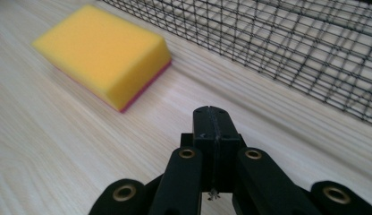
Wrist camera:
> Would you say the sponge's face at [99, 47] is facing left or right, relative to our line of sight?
left
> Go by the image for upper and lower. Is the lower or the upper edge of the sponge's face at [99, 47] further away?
upper
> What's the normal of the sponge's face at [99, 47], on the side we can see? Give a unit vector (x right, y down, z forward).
[-0.13, -0.49, -0.86]
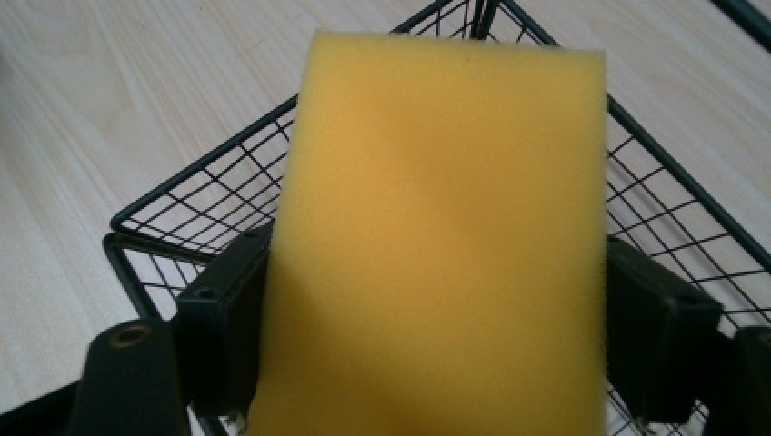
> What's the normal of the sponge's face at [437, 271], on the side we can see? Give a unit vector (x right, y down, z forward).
[-0.05, -0.15, -0.99]
